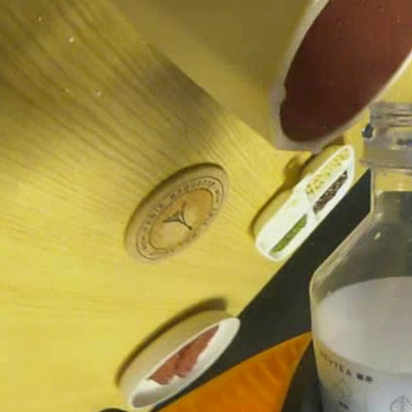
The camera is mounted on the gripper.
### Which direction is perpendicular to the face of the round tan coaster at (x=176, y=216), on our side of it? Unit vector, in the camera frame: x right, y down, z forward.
[0.73, 0.49, -0.49]

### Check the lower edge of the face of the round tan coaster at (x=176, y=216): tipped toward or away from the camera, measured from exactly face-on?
away from the camera

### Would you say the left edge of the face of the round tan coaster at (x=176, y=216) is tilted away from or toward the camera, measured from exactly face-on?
toward the camera

